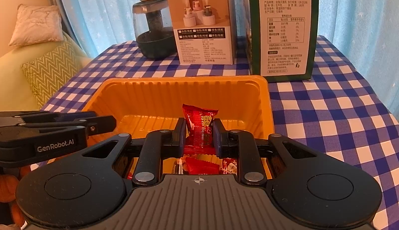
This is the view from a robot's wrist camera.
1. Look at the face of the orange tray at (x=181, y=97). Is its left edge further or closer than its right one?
Further.
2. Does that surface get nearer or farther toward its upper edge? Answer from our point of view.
Nearer.
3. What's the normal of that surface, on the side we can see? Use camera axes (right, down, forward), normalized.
x=-0.22, y=0.55, z=-0.81
